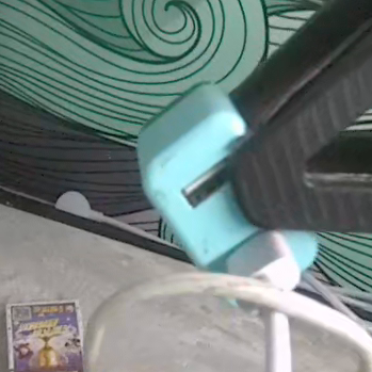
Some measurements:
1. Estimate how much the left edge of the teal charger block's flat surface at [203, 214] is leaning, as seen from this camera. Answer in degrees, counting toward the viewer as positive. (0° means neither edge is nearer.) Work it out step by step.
Normal (right, down, forward): (0.01, 0.21, -0.98)
Result: 2
